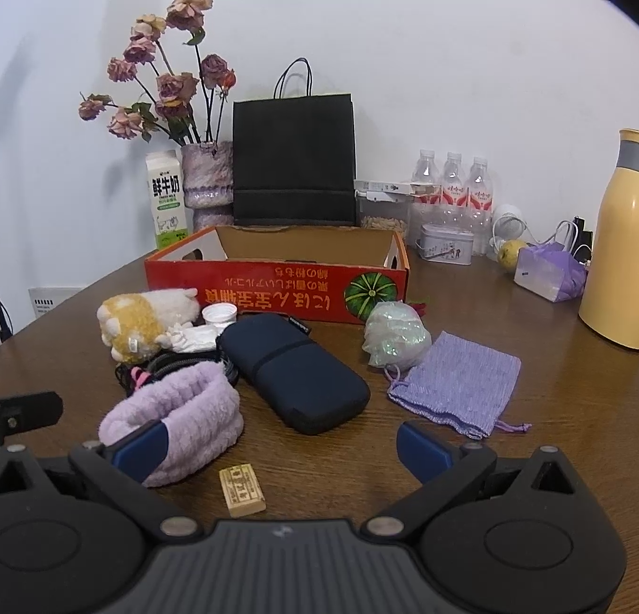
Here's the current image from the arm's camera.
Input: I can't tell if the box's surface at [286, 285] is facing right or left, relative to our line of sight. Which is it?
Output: left
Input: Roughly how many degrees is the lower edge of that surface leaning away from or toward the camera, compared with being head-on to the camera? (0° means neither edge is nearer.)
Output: 24 deg away from the camera
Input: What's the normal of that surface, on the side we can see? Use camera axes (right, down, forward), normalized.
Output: [-0.15, 0.44, -0.88]
